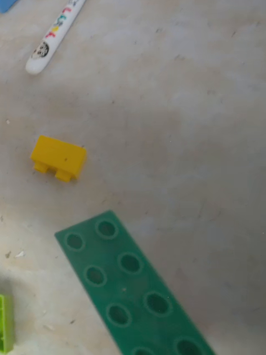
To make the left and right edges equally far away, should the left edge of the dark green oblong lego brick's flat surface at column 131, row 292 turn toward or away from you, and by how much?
turn it 2 degrees away from me
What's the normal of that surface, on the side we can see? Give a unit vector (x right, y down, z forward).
(0.04, -0.26, -0.96)
